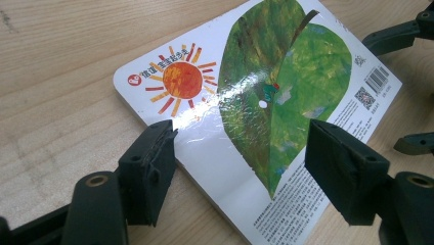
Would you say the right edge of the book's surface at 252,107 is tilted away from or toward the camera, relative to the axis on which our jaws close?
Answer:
away from the camera
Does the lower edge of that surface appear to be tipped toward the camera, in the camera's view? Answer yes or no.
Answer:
yes
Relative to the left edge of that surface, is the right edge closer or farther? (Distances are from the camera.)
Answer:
farther
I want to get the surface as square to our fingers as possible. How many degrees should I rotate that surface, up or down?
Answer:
turn it down by 37 degrees
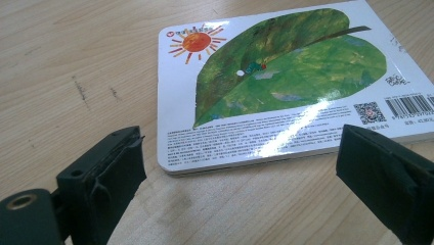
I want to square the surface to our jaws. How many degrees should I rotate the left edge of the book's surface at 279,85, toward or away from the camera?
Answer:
turn it toward the camera by 4 degrees
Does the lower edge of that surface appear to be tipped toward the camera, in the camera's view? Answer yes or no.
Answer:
yes
